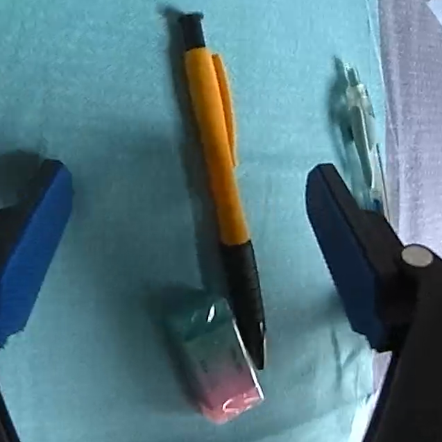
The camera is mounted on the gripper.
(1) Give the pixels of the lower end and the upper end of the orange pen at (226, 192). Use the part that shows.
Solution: (258, 369) and (193, 13)
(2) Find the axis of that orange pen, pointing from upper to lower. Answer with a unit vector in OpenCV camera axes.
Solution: [0.18, 0.97, 0.18]
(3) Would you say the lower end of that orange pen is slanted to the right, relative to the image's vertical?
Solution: Yep
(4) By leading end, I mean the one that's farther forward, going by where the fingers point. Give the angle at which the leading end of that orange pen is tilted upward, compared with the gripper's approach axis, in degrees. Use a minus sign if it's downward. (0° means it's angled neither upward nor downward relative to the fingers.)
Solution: 63
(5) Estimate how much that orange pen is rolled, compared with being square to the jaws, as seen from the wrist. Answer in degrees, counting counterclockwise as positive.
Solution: 11
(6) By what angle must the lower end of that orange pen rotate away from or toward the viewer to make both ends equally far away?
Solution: Turn it 8° toward the viewer
